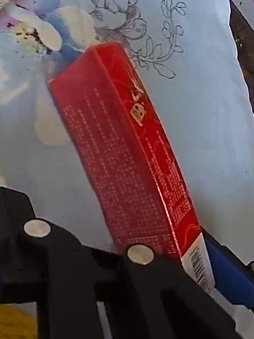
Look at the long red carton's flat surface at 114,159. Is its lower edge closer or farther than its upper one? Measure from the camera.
farther
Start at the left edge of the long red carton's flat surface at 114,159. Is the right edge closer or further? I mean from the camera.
closer
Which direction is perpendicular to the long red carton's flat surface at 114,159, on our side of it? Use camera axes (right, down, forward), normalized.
[-0.59, 0.37, -0.72]
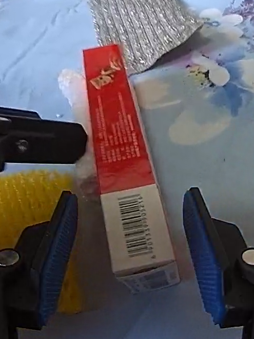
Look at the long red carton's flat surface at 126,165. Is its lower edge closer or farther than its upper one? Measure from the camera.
closer
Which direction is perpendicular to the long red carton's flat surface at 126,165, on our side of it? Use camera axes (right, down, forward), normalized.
[-0.17, -0.53, -0.83]
